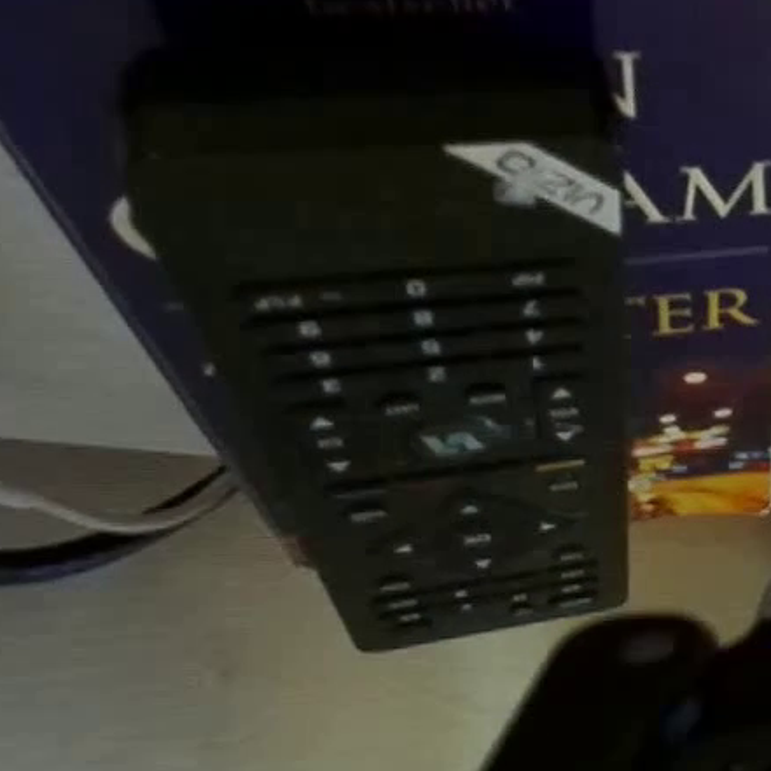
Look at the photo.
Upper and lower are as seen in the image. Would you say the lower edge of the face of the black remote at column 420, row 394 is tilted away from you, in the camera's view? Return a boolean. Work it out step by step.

Normal (right, down, forward): (0.03, 0.84, -0.54)
Result: true

